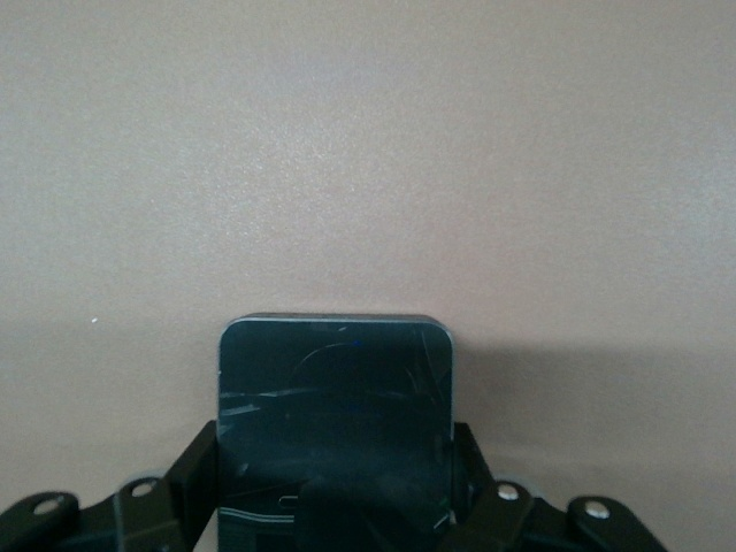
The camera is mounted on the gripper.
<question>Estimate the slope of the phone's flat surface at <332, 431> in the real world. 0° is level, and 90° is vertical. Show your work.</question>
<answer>Normal (right, down, forward): [-0.04, -0.05, -1.00]
Up: [-0.06, -0.01, -1.00]
Result: 3°.</answer>
